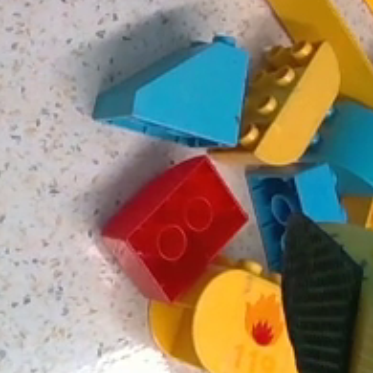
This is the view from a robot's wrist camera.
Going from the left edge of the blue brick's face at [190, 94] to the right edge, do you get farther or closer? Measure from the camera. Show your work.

Normal (right, down, forward): [0.55, 0.02, -0.83]
Result: farther

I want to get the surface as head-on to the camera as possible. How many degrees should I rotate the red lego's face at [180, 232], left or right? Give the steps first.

Normal (right, down, forward): [0.51, -0.02, -0.86]
Result: turn it 30 degrees left

